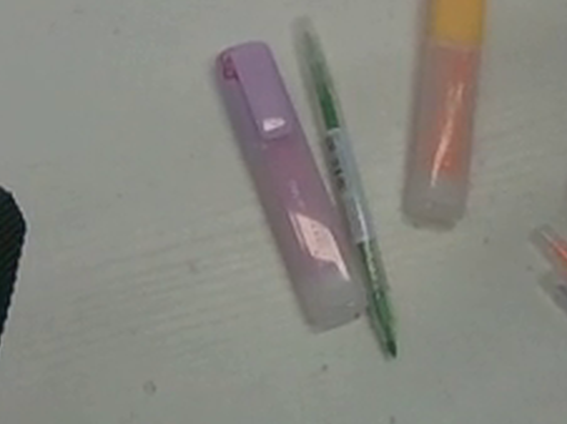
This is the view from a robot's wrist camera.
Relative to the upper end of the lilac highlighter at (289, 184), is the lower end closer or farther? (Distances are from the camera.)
closer
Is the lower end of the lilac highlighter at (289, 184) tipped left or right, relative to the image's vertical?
right
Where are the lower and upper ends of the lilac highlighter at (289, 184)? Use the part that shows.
(341, 324) and (237, 45)
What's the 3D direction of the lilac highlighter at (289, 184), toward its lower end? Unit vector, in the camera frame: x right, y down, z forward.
[0.34, 0.93, -0.15]
